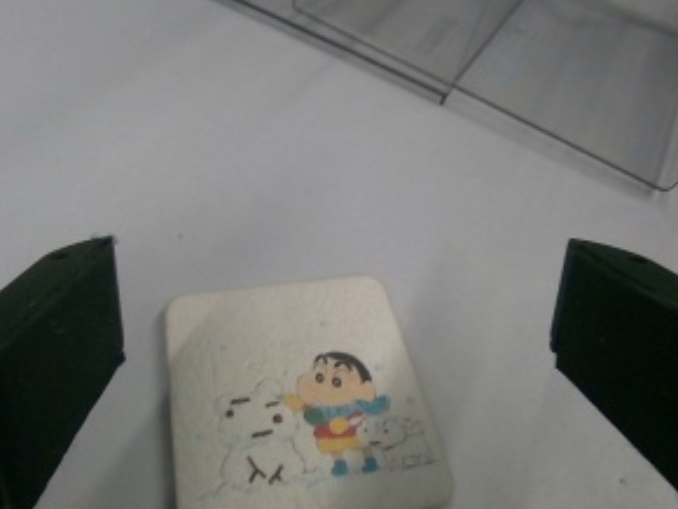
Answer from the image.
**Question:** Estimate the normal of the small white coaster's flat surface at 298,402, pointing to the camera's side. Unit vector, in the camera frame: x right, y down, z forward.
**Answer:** [0.18, -0.58, -0.80]

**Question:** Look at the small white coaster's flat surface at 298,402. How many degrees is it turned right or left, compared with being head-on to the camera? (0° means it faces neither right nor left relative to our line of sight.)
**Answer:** 7° right

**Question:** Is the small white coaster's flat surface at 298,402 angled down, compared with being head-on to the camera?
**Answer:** no

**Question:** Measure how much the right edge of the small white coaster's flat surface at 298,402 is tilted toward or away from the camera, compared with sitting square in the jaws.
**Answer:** 6° away

